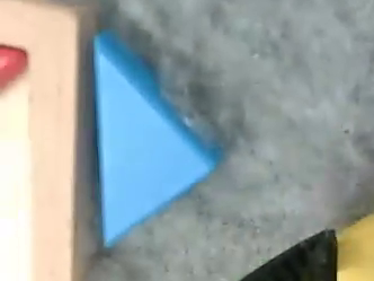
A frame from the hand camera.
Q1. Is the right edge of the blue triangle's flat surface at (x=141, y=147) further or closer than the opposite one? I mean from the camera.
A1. Closer.

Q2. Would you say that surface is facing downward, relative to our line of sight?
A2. Yes.

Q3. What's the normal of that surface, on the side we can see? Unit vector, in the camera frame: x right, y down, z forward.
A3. x=-0.30, y=0.33, z=-0.90

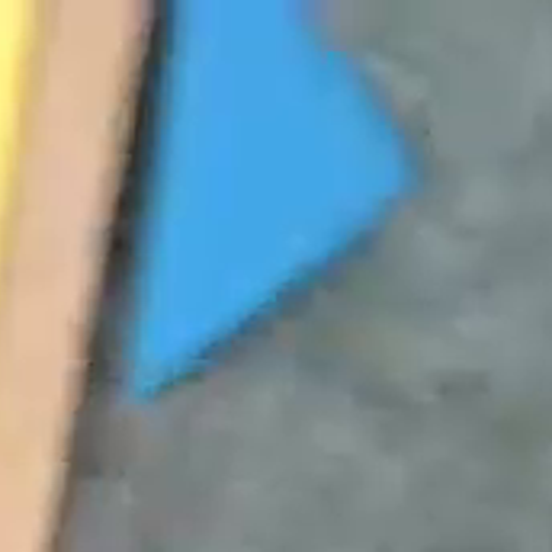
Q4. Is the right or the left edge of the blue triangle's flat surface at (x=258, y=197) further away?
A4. The right edge.

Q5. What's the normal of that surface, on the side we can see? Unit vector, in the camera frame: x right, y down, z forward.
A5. x=0.17, y=-0.15, z=-0.97

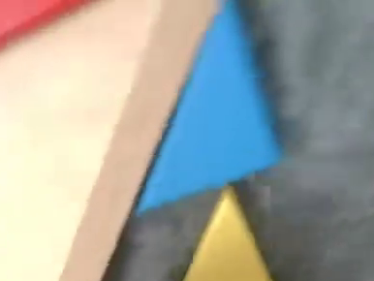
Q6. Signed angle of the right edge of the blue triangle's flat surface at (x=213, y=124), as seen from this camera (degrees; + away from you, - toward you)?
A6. -6

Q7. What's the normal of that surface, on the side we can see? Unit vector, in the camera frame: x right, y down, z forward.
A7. x=-0.16, y=0.25, z=-0.96

